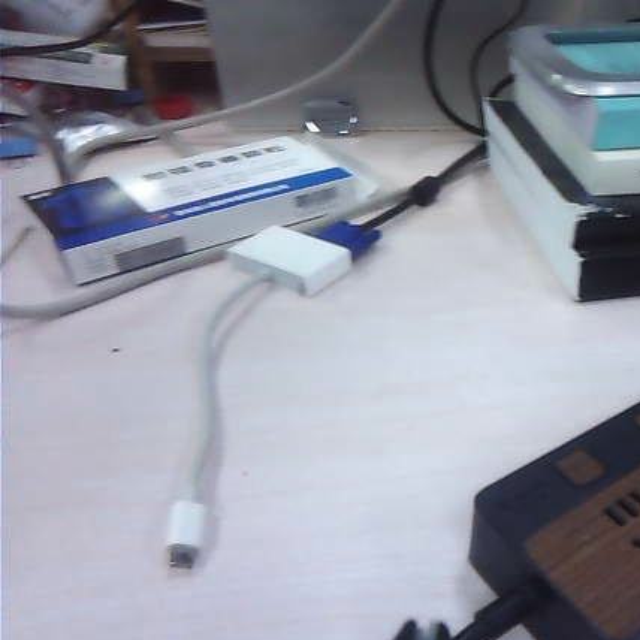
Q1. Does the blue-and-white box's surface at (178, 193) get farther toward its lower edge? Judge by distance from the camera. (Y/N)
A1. N

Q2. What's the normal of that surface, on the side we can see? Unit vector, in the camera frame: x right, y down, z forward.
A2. [-0.08, -0.82, -0.56]

